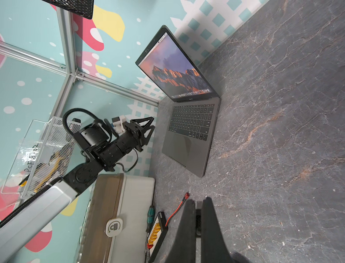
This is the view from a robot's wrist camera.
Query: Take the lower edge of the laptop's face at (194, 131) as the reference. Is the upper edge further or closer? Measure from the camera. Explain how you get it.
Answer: Normal (right, down, forward): x=-0.89, y=-0.23, z=-0.40
Result: further
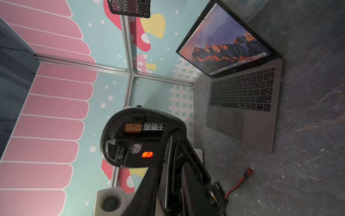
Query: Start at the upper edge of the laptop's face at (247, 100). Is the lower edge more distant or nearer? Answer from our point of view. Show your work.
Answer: Normal (right, down, forward): x=-0.97, y=-0.10, z=-0.22
Result: nearer
